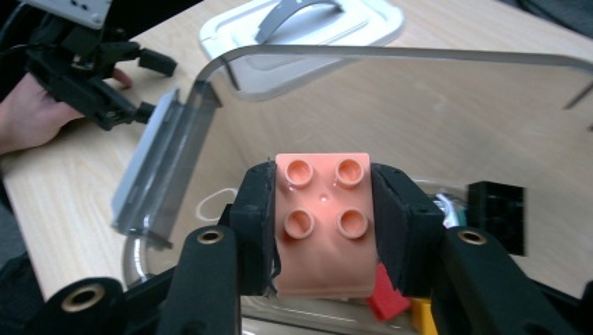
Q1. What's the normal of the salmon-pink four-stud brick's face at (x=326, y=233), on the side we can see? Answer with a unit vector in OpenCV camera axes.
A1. x=-0.06, y=-0.24, z=-0.97

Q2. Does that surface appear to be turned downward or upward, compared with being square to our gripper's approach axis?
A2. Upward.

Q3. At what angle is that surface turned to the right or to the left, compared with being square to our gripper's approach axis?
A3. 5° to the left.

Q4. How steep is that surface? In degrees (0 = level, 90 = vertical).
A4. 17°.

